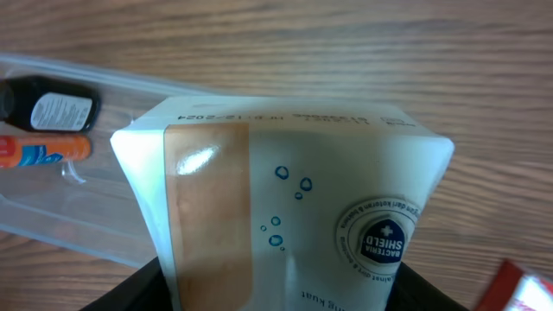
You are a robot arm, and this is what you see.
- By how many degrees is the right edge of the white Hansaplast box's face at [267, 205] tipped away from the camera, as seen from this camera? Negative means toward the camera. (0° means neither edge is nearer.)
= -5
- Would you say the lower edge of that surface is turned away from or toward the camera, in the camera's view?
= away from the camera
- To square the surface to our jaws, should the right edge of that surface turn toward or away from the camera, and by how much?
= turn it 3 deg away from the camera
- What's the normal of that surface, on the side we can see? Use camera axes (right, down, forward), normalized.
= x=-0.04, y=0.35, z=-0.93
